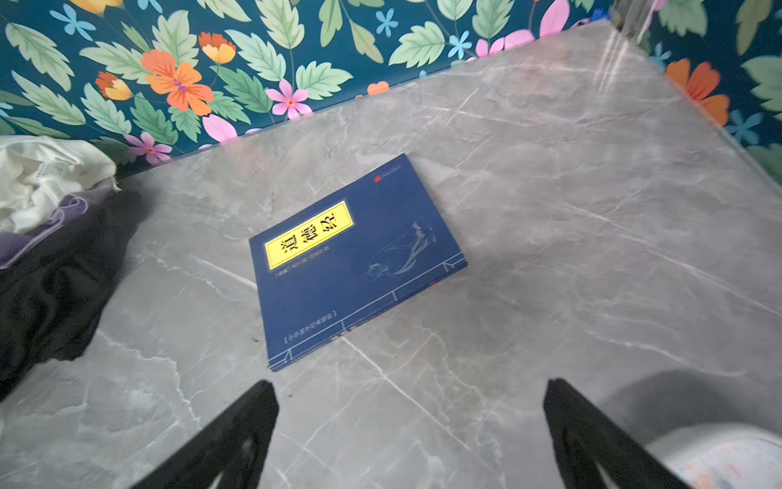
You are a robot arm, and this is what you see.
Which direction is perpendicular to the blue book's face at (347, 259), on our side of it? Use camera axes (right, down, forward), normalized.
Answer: (-0.26, -0.40, -0.88)
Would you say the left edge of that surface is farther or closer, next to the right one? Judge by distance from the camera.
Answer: farther
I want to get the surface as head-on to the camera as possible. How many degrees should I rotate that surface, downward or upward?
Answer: turn it down by 23 degrees
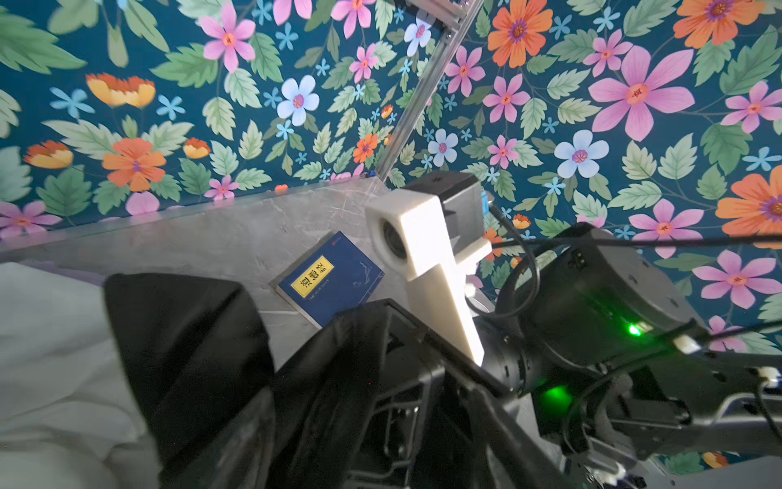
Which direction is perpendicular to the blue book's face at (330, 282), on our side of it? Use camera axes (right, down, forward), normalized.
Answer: (0.51, -0.59, -0.62)
